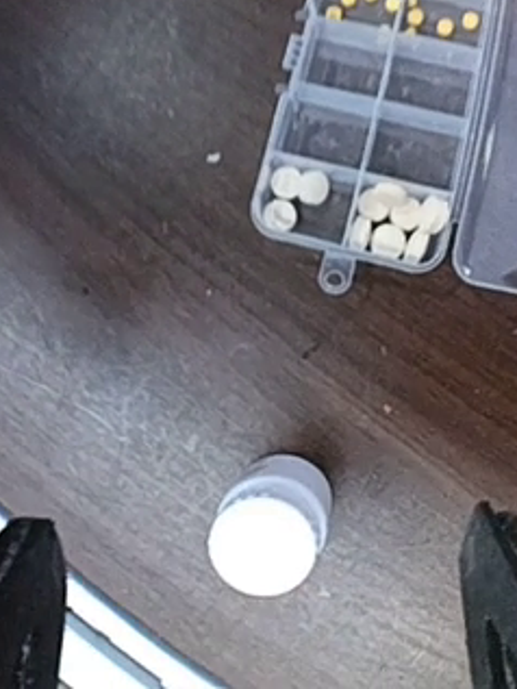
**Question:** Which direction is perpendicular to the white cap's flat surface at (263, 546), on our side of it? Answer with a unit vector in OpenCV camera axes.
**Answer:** (-0.12, -0.03, -0.99)

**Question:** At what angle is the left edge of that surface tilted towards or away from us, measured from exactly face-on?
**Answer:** 7 degrees away from us

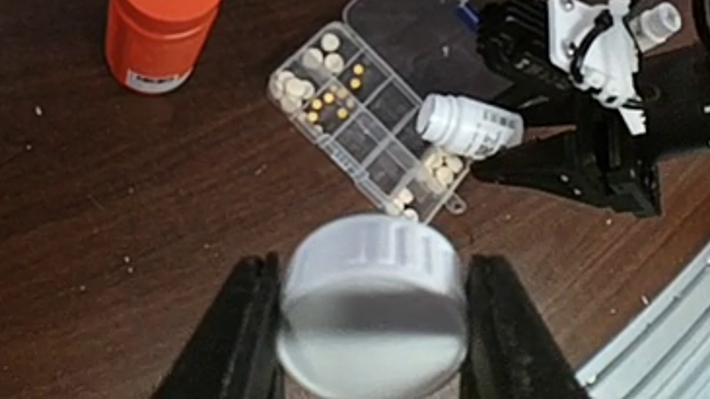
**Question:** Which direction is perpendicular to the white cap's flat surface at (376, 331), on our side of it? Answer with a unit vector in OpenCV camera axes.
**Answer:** (-0.07, 0.44, -0.90)

